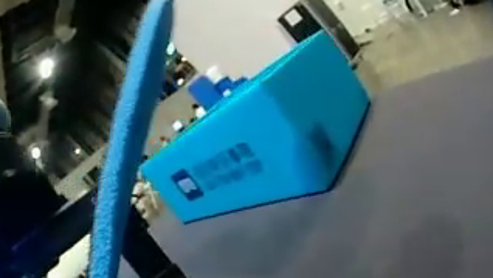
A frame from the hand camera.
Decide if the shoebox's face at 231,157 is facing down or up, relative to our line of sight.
down

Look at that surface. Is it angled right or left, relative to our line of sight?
left

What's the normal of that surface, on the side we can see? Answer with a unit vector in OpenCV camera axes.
[-0.50, 0.49, -0.72]

